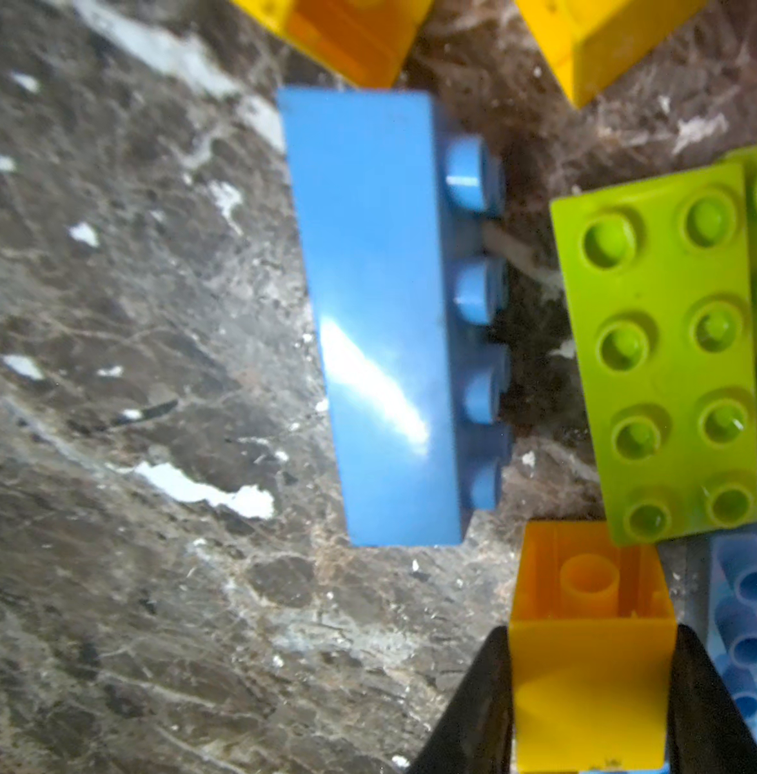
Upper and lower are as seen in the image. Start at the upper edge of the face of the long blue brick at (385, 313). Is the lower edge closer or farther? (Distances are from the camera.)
Farther.
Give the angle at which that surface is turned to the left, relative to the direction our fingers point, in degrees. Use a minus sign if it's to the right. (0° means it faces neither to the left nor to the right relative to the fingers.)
-1
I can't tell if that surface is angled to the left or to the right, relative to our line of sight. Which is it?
To the left.
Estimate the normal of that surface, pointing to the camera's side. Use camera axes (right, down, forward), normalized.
[-0.38, 0.31, -0.87]
